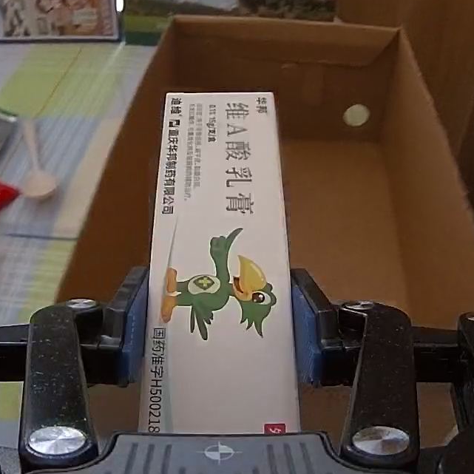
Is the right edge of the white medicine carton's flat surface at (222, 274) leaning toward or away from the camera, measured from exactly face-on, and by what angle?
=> toward by 3°
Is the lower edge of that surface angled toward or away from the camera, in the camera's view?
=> toward
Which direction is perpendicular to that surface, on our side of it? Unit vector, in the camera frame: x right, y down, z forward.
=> [-0.02, -0.56, -0.83]
